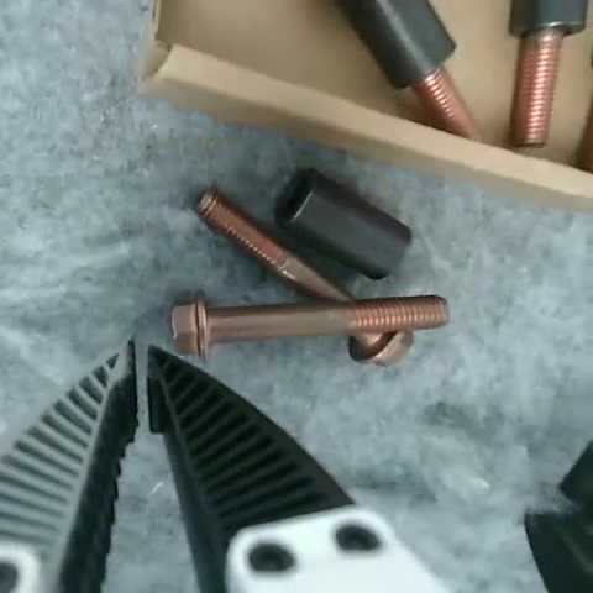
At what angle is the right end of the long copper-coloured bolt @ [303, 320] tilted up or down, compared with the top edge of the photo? Up by 3°.
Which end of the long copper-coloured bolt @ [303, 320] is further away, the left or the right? The right end.
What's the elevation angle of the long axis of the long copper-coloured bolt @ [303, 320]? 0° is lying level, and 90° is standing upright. 1°.
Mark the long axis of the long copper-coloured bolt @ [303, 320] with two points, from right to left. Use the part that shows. [448, 312] and [172, 328]
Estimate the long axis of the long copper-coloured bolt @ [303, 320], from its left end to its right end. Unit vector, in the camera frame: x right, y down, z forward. x=0.96, y=-0.05, z=0.28
